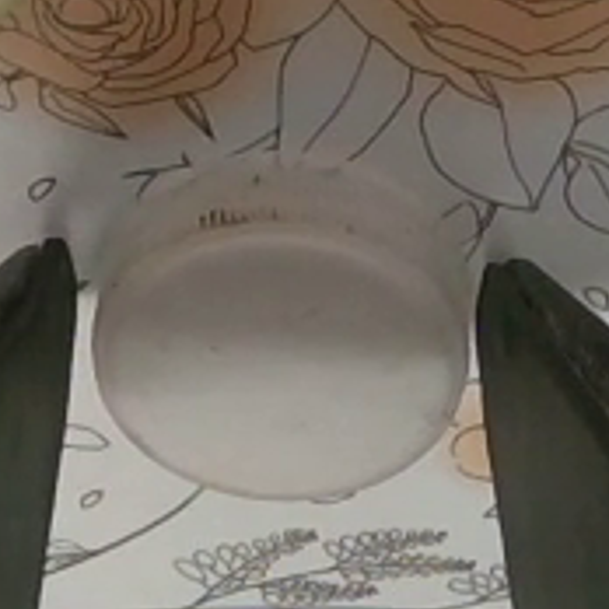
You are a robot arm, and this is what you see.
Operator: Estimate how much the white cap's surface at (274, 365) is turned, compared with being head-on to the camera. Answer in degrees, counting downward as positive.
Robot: 43
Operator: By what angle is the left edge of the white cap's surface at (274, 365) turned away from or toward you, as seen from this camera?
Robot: Away by 1°.
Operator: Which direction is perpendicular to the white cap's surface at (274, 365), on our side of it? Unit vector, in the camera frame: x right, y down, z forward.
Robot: [0.01, 0.65, -0.76]
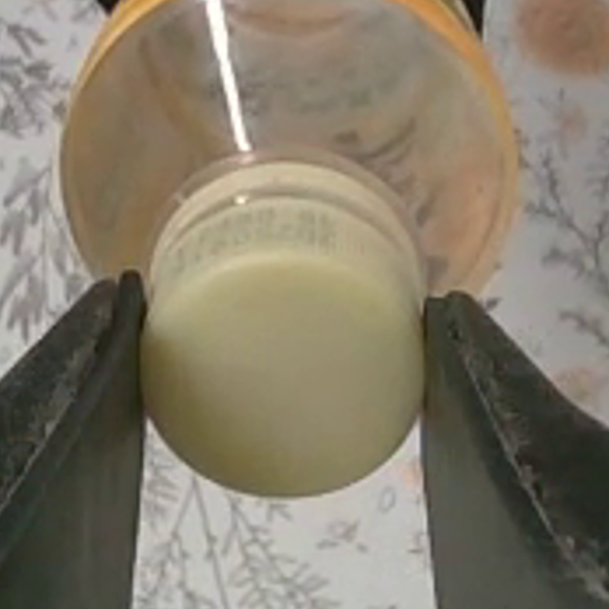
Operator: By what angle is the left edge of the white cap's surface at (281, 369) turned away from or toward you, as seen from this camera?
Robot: Toward by 3°.
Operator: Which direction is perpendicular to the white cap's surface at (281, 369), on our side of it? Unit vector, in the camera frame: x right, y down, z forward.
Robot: [0.06, 0.50, -0.87]
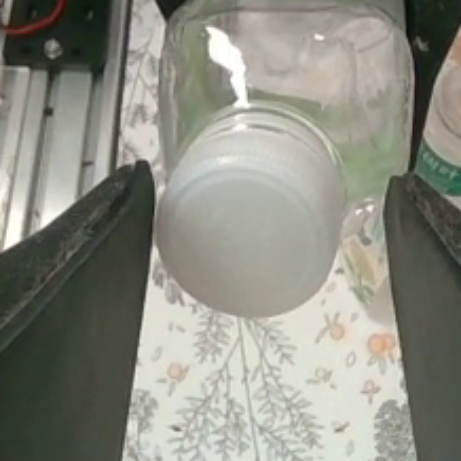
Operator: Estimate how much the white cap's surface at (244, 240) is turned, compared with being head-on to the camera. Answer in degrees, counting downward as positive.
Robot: 32
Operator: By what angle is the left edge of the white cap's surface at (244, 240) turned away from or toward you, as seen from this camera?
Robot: Away by 8°.
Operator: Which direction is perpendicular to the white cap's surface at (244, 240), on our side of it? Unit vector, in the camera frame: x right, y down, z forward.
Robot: [-0.13, 0.52, -0.85]
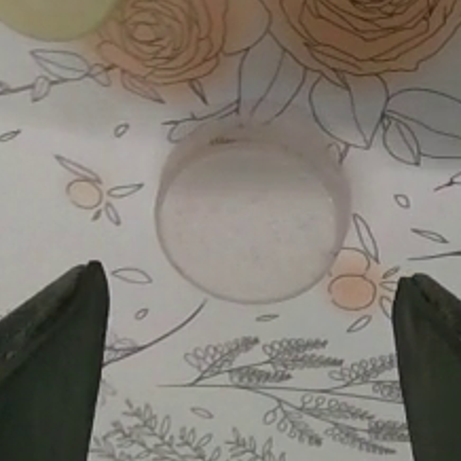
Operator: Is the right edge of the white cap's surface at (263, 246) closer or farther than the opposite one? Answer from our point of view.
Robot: Closer.
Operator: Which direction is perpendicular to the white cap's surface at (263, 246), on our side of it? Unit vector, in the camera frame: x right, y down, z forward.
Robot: [-0.23, 0.40, -0.89]
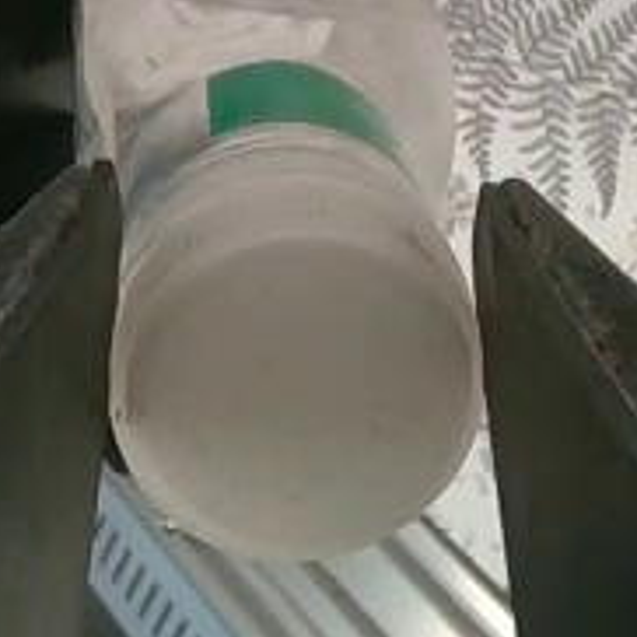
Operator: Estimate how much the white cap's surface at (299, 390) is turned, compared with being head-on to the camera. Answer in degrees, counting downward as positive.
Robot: 27
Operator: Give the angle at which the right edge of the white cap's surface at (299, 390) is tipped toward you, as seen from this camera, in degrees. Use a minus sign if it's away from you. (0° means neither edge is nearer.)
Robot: -3
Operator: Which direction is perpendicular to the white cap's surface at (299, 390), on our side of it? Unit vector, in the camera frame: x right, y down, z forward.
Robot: [0.05, 0.42, -0.91]
